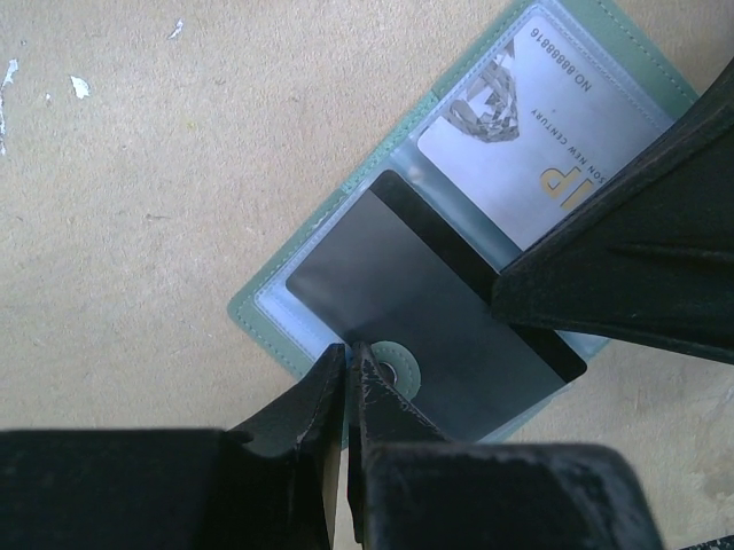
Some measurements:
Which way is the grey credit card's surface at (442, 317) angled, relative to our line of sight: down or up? Down.
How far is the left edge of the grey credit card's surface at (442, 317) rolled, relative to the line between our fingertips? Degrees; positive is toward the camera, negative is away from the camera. -1
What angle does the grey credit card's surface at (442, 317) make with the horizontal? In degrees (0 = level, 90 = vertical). 4 degrees.
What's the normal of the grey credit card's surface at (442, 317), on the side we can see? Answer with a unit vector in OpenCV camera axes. x=-0.01, y=0.22, z=-0.98
